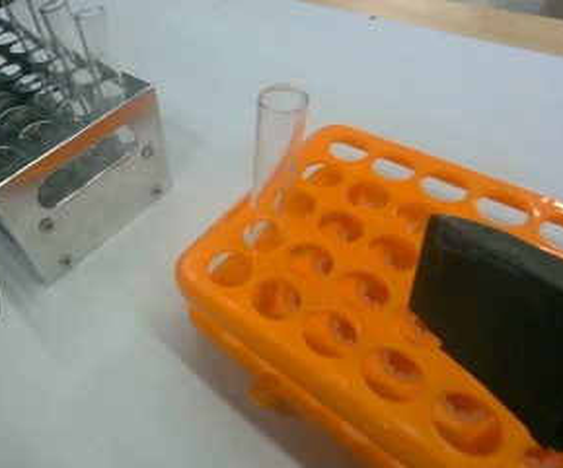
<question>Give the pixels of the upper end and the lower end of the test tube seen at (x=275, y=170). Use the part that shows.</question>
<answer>(x=288, y=84) and (x=262, y=250)</answer>
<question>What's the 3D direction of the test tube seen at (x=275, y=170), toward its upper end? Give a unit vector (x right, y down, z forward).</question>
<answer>[0.12, -0.57, -0.81]</answer>
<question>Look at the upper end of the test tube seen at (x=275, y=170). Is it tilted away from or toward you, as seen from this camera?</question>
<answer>Toward</answer>
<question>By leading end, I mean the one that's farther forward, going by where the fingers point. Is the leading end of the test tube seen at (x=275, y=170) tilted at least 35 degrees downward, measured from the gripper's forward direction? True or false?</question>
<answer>True</answer>
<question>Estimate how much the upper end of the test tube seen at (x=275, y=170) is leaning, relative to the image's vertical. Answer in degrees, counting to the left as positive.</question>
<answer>-9</answer>
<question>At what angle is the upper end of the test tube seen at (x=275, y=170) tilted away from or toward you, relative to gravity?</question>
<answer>4 degrees toward</answer>
